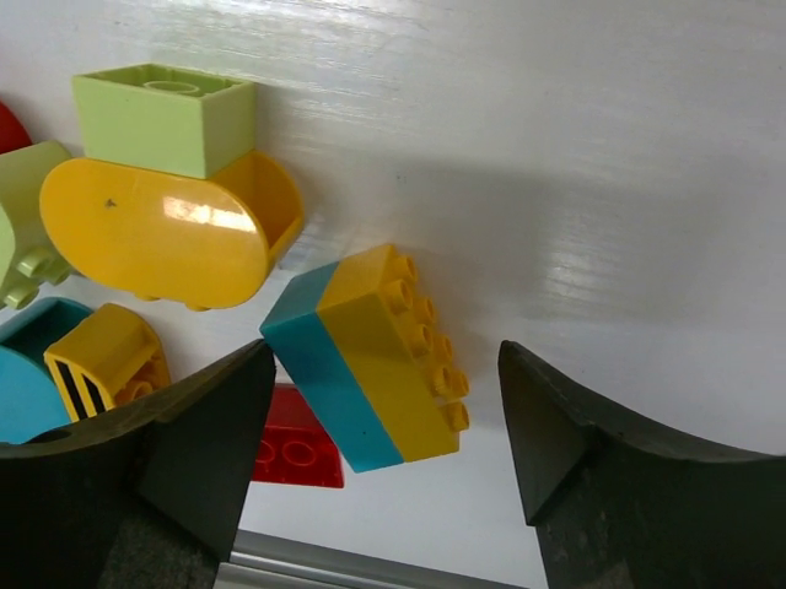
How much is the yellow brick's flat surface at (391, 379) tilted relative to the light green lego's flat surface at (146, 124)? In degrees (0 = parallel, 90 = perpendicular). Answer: 2 deg.
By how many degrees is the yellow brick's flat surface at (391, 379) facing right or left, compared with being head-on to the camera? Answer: Left by 8 deg.
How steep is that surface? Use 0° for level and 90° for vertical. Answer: 2 deg.
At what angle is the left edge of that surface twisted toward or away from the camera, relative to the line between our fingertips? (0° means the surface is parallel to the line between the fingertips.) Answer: Away by 4 deg.
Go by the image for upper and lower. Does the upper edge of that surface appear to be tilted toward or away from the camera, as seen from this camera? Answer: Toward.
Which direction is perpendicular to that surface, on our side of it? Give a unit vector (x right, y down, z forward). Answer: x=-0.10, y=0.50, z=-0.86
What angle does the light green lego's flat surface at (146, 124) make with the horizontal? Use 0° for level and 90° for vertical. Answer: 1 deg.
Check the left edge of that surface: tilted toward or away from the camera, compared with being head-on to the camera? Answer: Away.
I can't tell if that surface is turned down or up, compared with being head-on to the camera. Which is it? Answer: Down.
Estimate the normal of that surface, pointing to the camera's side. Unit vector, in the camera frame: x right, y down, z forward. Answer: x=-0.13, y=0.49, z=-0.86
